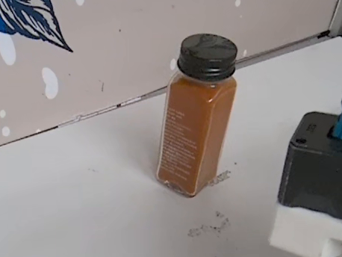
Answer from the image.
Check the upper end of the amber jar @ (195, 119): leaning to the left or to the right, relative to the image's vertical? right
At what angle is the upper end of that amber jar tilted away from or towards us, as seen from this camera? 25° towards
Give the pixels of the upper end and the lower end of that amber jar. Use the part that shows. (212, 34) and (180, 194)
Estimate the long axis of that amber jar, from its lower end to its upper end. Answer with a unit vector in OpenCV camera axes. [0.14, -0.89, -0.44]
